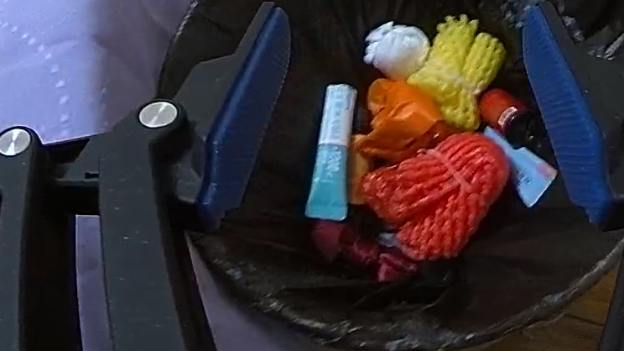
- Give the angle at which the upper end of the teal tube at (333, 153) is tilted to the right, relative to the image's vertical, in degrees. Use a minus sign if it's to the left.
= 6
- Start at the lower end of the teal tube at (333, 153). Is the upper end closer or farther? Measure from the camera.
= farther
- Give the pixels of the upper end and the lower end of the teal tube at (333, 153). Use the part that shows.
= (341, 84) and (325, 221)
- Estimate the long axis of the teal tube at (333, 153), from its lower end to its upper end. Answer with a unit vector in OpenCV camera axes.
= x=0.13, y=-0.96, z=0.26
